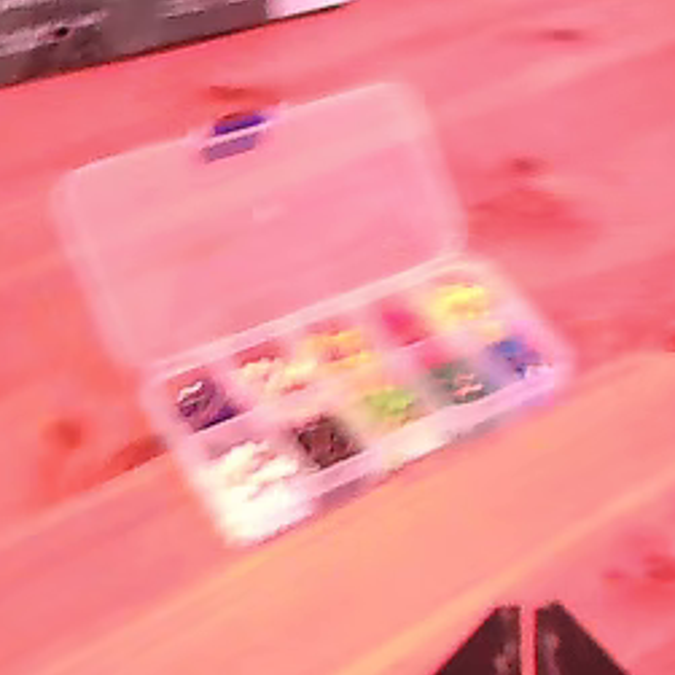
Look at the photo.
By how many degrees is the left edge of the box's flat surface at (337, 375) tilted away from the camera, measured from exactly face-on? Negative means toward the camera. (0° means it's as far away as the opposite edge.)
0
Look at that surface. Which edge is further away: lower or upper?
upper
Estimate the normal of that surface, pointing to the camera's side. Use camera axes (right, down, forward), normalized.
x=0.00, y=-0.73, z=-0.68
